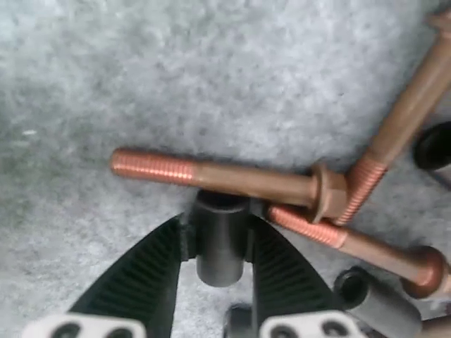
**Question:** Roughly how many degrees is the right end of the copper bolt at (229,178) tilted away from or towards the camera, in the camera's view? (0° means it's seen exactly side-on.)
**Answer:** 6 degrees away from the camera

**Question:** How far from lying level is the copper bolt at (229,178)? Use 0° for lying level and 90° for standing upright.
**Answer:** 1 degree

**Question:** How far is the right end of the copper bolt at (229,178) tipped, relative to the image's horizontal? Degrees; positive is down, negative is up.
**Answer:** 10

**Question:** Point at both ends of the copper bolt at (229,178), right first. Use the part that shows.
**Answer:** (346,199) and (111,157)

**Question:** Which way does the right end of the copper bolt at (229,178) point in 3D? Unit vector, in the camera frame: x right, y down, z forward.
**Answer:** x=0.98, y=0.18, z=0.07

